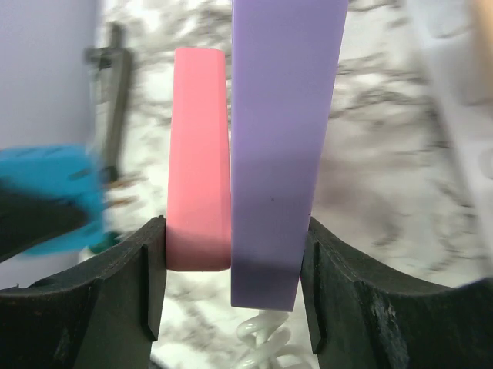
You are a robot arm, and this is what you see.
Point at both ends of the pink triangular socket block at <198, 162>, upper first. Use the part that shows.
<200, 48> and <198, 270>
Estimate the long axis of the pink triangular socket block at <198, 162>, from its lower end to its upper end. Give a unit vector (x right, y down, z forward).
x=-0.06, y=-0.91, z=0.42
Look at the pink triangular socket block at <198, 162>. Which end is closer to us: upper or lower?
the lower end
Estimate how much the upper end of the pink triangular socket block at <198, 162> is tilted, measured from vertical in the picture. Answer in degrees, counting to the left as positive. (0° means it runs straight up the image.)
0
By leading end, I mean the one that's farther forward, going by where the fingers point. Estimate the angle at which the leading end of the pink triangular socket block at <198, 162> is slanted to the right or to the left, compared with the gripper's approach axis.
to the left by 3 degrees
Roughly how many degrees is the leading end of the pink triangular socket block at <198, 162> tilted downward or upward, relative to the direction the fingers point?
upward by 16 degrees
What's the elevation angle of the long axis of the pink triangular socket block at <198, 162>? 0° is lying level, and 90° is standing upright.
14 degrees
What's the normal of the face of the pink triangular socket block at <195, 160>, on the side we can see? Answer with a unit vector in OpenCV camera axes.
x=0.09, y=-0.42, z=-0.90
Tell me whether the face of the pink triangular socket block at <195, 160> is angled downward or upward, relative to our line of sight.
upward
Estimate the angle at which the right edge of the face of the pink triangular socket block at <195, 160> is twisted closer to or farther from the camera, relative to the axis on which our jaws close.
farther from the camera by 6 degrees
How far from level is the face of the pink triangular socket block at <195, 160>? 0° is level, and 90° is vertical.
49 degrees
